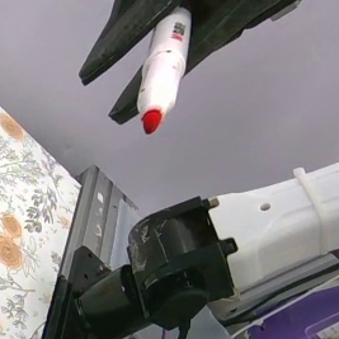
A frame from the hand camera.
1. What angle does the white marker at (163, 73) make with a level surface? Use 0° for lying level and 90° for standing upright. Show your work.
Ends: upper (179, 8); lower (148, 132)
Axis, lower to upper (right, down, forward): [0.06, -0.52, 0.85]
Up: [0.78, -0.57, -0.25]
Result: 7°
